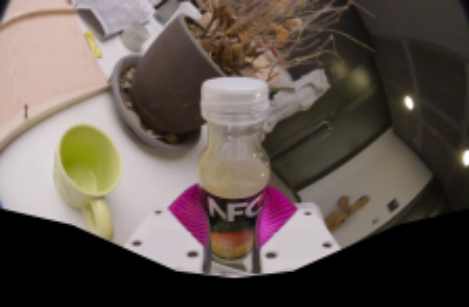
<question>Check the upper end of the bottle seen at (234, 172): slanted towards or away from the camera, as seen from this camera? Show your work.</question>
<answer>Ends: upper (238, 78); lower (230, 262)
Axis, lower to upper (right, down, forward): (0.04, -0.91, -0.41)
Result: Towards the camera</answer>
